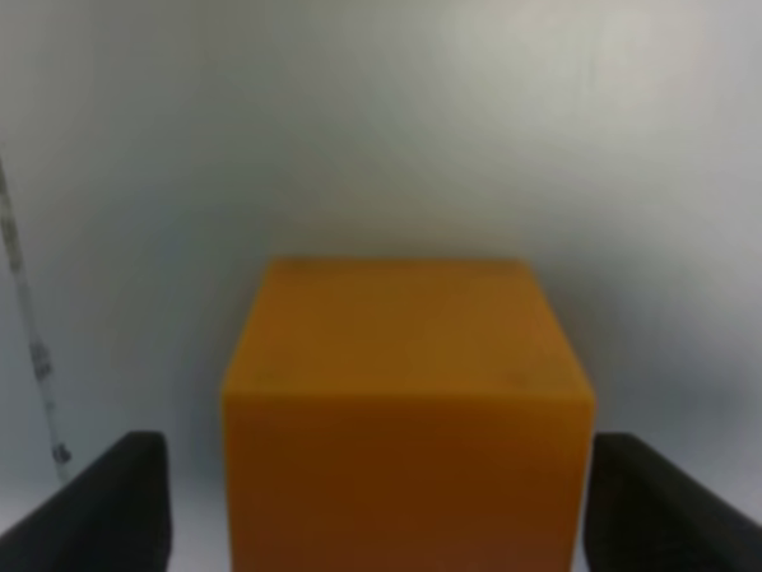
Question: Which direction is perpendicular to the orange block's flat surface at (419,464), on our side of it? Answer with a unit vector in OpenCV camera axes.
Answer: (0.04, 0.35, -0.94)

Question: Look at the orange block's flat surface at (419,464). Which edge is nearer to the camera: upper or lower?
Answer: The upper edge.

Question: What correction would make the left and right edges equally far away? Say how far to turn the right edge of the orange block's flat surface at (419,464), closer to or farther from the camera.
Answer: Turn it closer to the camera by 6 deg.

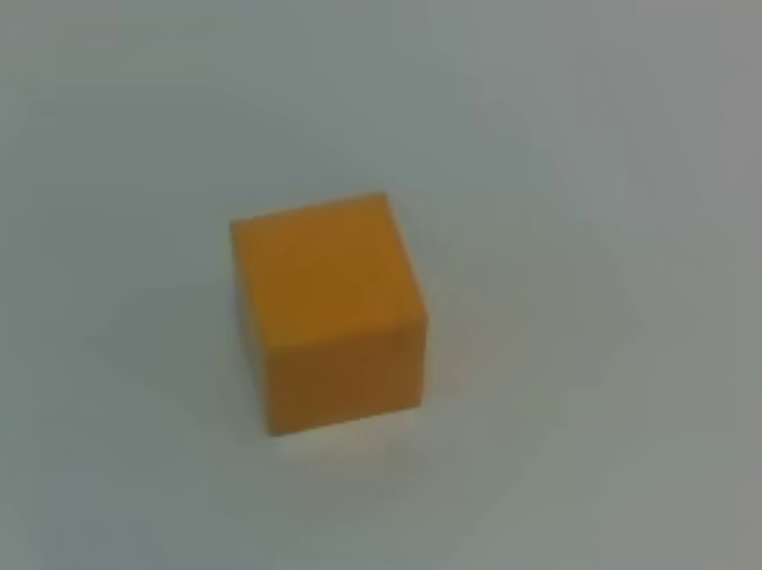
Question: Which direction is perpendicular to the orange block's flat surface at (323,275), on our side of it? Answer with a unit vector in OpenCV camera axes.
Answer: (-0.01, -0.57, -0.82)

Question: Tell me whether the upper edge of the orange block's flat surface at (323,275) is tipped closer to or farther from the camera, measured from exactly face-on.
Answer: Farther from the camera.

